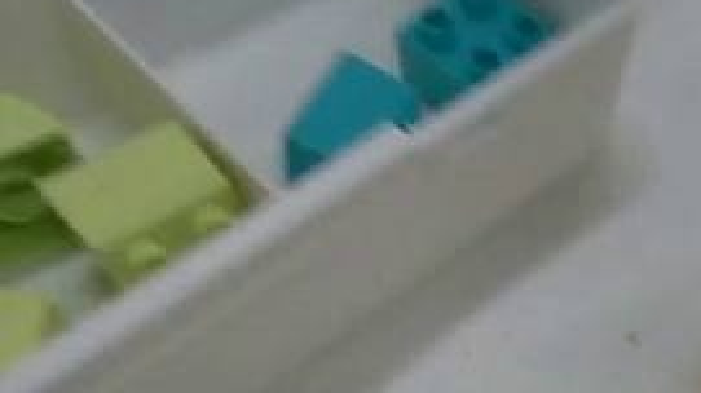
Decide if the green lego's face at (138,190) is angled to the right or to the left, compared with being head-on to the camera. To the left.
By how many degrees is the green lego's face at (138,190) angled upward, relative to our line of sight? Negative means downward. 33
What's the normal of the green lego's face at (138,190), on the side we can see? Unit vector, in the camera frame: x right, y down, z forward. [-0.08, -0.54, -0.84]
